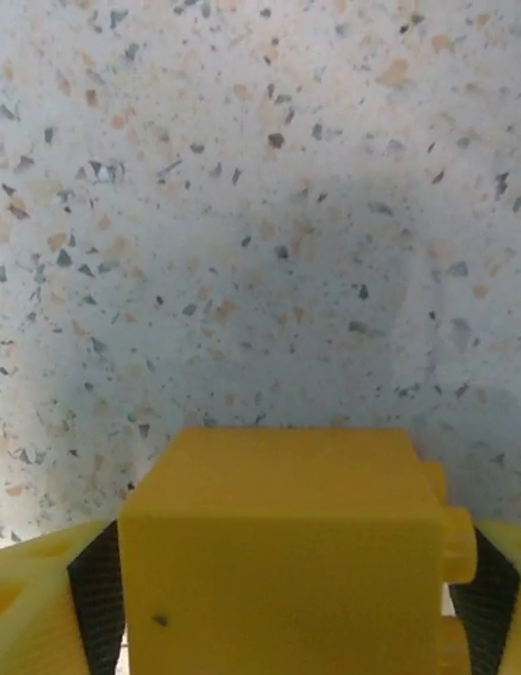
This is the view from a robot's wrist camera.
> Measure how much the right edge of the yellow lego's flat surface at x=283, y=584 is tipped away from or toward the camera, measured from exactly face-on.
3 degrees toward
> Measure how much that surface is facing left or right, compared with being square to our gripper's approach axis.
2 degrees left
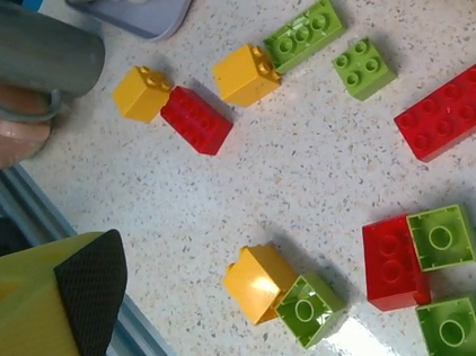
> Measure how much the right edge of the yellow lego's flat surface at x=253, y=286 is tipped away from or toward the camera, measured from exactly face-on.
36 degrees toward
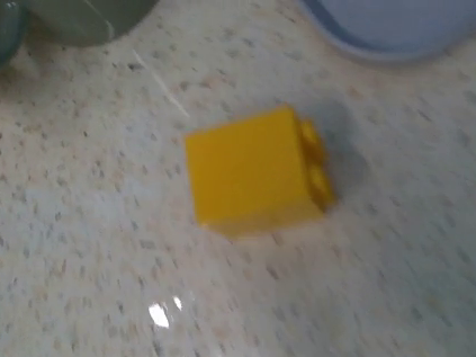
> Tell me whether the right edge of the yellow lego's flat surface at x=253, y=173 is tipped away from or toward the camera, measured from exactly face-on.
toward
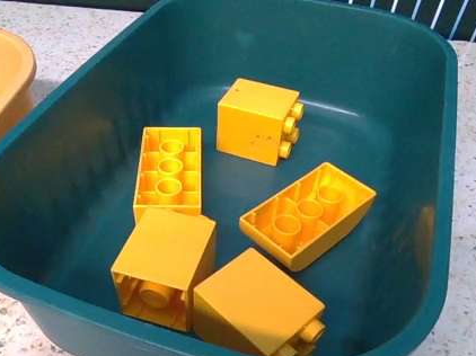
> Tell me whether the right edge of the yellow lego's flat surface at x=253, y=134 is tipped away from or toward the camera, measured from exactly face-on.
toward
